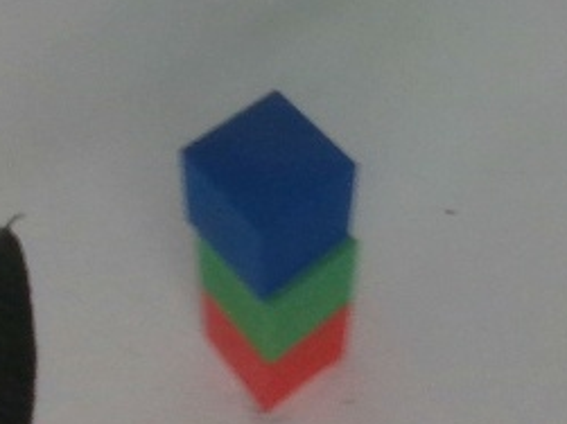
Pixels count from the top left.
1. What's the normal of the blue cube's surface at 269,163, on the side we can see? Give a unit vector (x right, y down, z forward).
(-0.02, -0.51, -0.86)
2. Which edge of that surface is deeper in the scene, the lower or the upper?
Upper.
